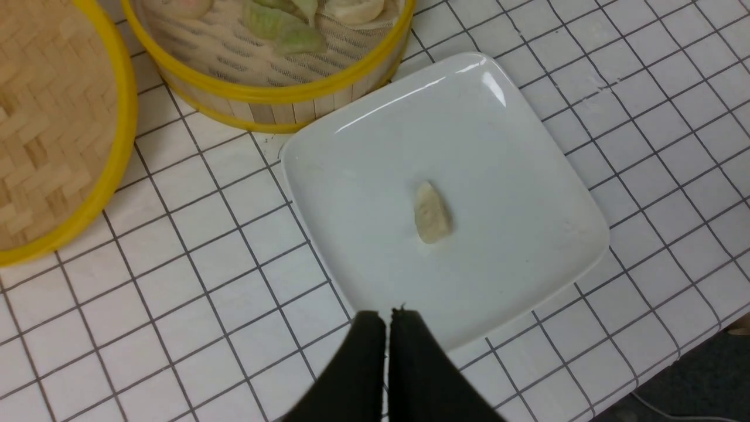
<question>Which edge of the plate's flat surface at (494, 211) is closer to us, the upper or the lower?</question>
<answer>lower</answer>
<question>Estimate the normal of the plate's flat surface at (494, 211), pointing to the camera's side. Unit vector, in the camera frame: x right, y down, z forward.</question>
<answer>x=0.07, y=-0.28, z=-0.96</answer>
